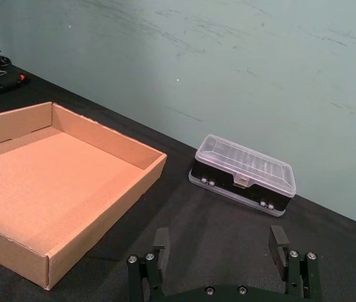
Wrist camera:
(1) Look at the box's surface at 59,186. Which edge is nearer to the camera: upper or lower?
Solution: the lower edge
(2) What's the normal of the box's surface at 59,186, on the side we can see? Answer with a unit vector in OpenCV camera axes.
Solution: [0.27, -0.84, -0.47]
